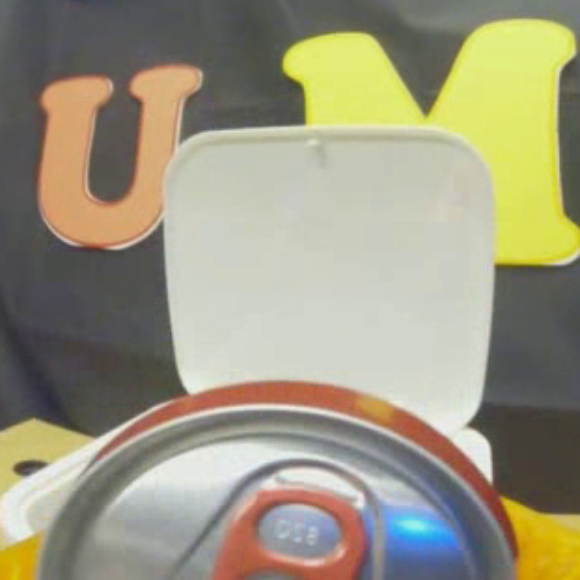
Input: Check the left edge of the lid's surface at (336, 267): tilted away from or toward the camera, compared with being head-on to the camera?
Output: away
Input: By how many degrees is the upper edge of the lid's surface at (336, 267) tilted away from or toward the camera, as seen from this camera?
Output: toward by 7 degrees
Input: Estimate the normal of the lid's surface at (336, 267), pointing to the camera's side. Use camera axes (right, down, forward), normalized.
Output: x=-0.30, y=0.15, z=-0.94
